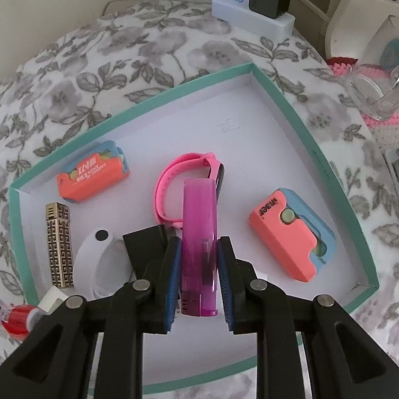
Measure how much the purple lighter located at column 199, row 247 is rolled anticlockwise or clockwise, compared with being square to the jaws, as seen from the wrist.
1° clockwise
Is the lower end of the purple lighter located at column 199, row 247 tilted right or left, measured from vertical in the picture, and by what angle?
1° left
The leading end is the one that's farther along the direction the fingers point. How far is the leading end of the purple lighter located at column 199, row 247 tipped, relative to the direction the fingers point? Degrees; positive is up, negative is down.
56
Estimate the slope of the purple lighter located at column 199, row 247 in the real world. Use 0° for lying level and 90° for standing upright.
2°
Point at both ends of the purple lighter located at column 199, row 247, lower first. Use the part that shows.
column 198, row 316 and column 200, row 178
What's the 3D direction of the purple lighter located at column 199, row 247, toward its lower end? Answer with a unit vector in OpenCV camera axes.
x=-0.01, y=0.96, z=-0.26
